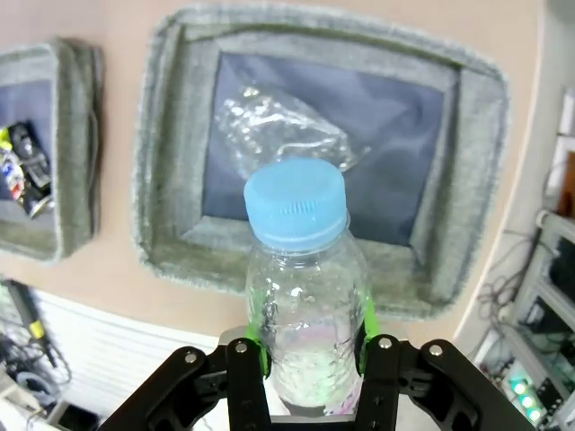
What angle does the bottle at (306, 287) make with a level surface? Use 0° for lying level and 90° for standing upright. 1°
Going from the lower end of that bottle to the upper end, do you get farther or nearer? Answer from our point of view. nearer
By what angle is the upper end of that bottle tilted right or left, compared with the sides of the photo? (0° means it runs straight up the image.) left by 5°
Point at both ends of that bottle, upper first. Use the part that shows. (294, 158) and (316, 416)
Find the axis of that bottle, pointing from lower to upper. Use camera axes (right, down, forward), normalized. [-0.10, -0.93, -0.36]
